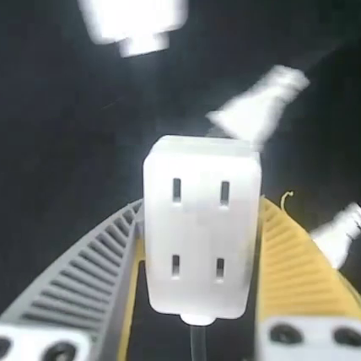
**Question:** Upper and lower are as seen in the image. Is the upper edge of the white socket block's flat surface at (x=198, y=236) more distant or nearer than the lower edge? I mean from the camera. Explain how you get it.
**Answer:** Normal (right, down, forward): (-0.17, 0.37, -0.91)
Result: Nearer

